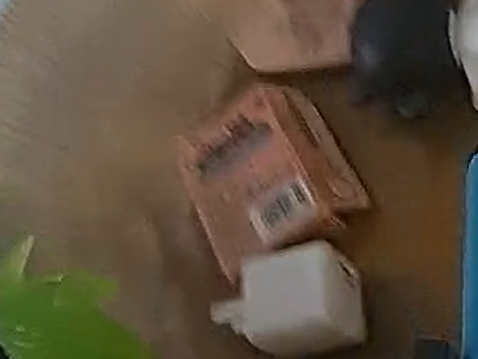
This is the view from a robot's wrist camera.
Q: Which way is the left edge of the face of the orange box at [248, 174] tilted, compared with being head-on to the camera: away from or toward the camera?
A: Away
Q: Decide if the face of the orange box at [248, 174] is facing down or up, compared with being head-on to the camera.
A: Up
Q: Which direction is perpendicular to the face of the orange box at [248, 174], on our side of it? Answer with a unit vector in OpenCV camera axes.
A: (-0.51, -0.39, -0.77)
